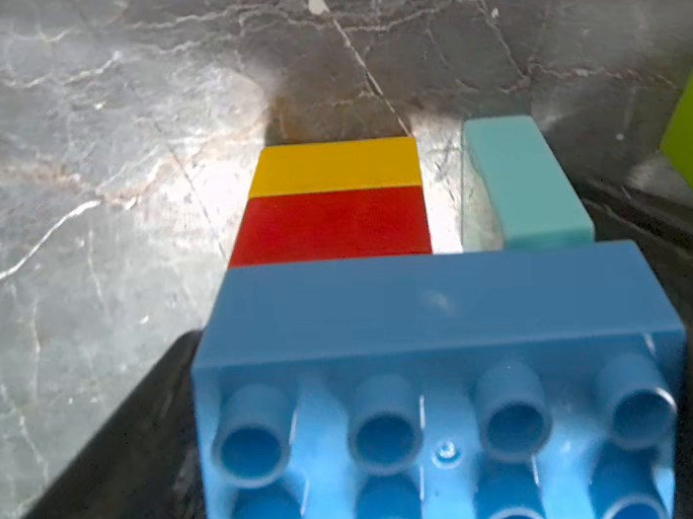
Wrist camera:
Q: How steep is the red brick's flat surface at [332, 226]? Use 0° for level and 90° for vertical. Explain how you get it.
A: Normal (right, down, forward): x=-0.04, y=-0.81, z=-0.59
Up: x=0.03, y=0.60, z=-0.80
Result: 90°
